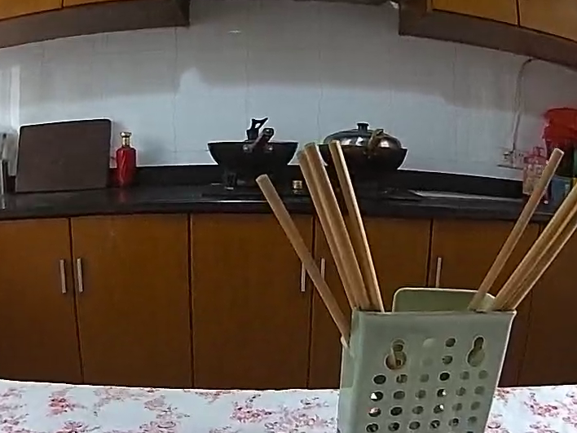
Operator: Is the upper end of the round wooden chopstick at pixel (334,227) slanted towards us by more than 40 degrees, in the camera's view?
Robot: No
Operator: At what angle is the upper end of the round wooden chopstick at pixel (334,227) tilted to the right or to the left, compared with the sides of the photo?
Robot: 19 degrees to the left
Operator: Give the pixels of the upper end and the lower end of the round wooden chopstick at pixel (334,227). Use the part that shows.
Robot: (304,146) and (361,310)
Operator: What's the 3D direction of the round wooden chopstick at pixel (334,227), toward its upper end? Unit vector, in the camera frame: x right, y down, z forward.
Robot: x=-0.34, y=-0.90, z=-0.27
